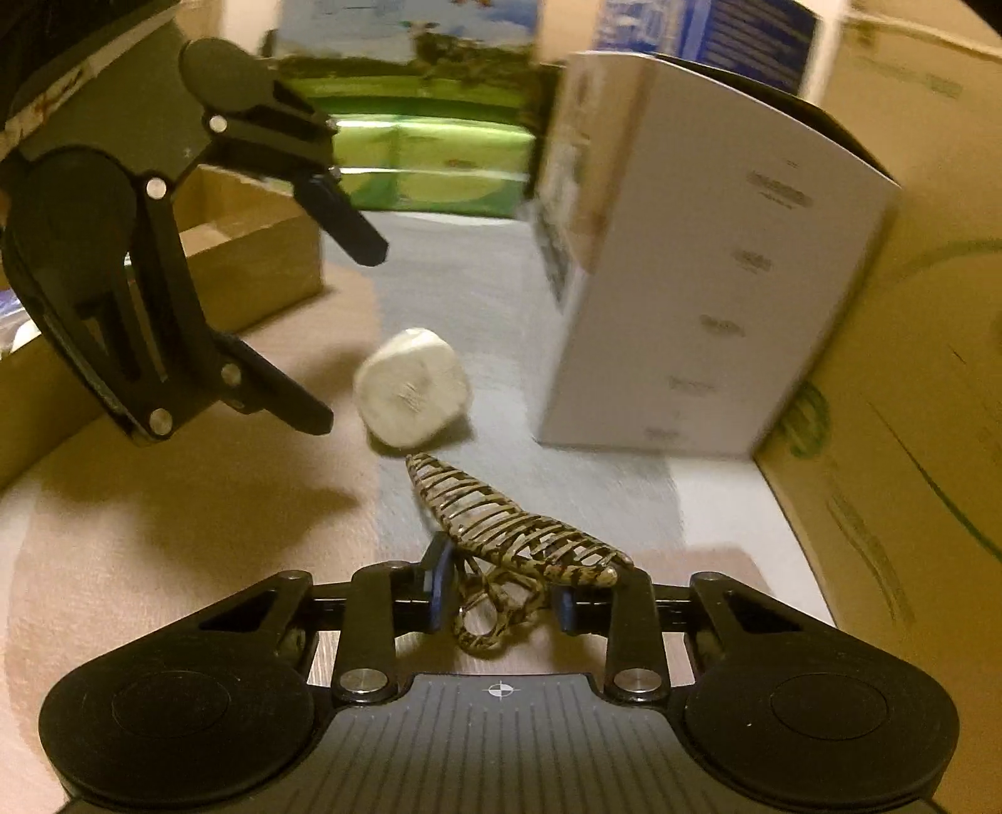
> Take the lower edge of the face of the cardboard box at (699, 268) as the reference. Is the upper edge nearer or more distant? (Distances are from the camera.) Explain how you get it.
Normal (right, down, forward): x=0.05, y=0.67, z=-0.74
Result: Nearer
